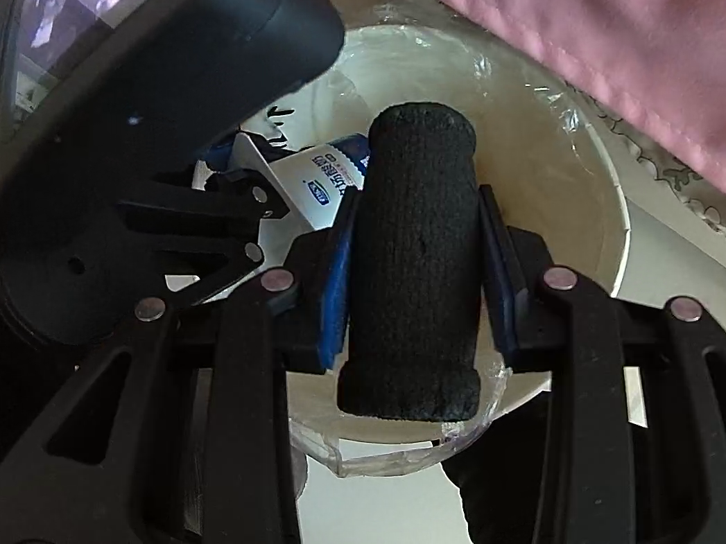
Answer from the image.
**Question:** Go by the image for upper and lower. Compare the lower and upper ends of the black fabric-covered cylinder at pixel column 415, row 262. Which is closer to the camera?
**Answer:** Lower

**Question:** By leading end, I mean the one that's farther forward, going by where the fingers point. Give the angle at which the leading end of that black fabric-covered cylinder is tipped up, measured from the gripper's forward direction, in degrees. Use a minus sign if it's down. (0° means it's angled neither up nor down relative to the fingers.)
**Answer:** 34

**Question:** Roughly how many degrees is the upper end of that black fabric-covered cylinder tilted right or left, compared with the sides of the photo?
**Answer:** 3 degrees right

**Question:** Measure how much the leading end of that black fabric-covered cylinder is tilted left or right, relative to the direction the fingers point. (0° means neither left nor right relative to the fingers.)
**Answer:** 4 degrees right

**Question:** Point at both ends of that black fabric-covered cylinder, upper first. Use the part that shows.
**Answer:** column 424, row 103 and column 405, row 420

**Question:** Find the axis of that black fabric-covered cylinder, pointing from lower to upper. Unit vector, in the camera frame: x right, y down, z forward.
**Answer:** x=0.11, y=-0.95, z=0.29

